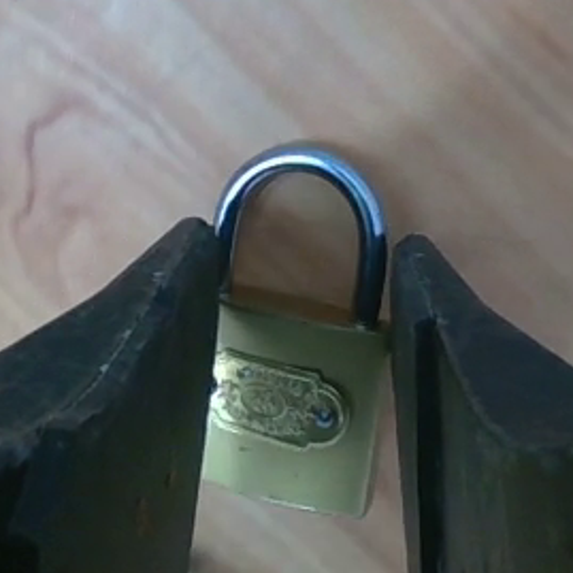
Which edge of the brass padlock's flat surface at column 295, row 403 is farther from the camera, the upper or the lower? The lower edge
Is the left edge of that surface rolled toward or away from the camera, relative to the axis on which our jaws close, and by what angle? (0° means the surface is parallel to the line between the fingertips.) 4° away from the camera
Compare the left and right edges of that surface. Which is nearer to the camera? The right edge
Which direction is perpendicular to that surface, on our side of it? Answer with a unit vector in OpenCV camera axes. [-0.14, 0.35, -0.93]
